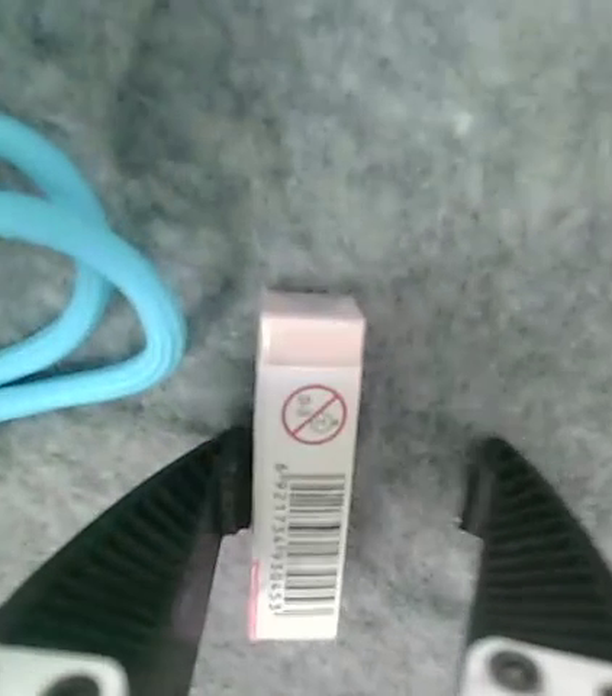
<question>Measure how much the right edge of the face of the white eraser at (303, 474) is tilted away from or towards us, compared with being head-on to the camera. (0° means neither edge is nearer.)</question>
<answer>0°.</answer>
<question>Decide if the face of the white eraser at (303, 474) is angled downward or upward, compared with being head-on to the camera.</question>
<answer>Downward.</answer>
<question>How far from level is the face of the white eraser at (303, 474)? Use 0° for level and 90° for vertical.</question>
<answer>2°.</answer>
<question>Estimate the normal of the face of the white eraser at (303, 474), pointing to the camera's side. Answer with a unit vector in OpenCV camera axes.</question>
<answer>x=0.00, y=0.36, z=-0.93</answer>
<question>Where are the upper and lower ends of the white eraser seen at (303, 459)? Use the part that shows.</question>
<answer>(311, 294) and (295, 642)</answer>
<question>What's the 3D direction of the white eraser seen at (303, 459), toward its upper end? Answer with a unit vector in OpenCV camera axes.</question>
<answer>x=0.04, y=-0.93, z=-0.36</answer>
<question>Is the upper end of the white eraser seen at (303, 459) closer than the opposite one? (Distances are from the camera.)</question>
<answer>Yes.</answer>
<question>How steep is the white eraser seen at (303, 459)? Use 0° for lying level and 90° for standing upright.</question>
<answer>2°.</answer>
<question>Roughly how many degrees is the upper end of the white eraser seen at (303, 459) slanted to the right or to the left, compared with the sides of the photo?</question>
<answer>3° to the right.</answer>
